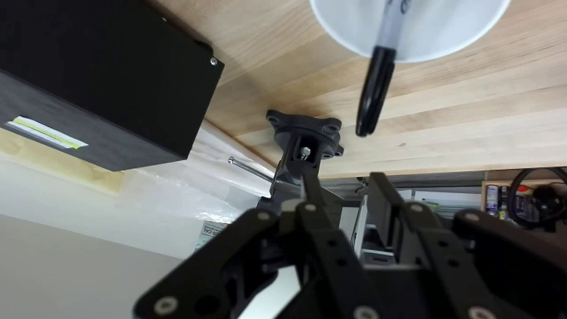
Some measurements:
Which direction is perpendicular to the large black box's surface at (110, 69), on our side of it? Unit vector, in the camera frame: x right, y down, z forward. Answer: (0.66, -0.10, -0.75)
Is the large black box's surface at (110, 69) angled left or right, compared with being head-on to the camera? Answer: right
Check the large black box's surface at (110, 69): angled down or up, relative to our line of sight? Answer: up
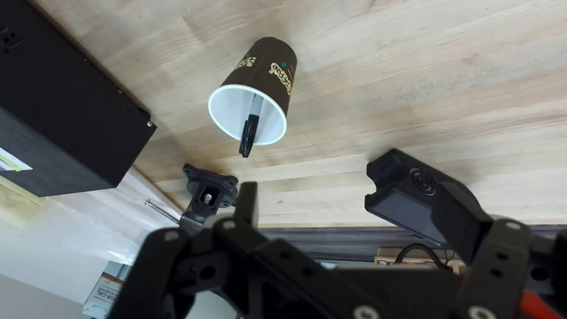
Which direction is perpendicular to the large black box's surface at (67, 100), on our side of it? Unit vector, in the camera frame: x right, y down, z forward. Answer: (0.82, -0.16, -0.56)
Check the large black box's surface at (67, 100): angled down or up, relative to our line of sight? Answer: up
